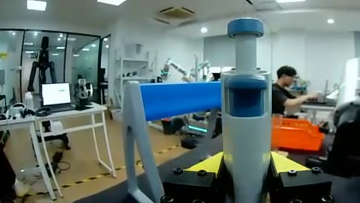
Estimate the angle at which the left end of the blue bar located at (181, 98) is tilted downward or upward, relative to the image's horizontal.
down by 7°
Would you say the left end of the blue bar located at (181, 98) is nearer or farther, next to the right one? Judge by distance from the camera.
nearer
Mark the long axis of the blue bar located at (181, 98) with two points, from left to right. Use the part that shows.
(142, 104) and (221, 93)
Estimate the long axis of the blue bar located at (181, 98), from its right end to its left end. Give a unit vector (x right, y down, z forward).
[-0.76, 0.11, -0.64]
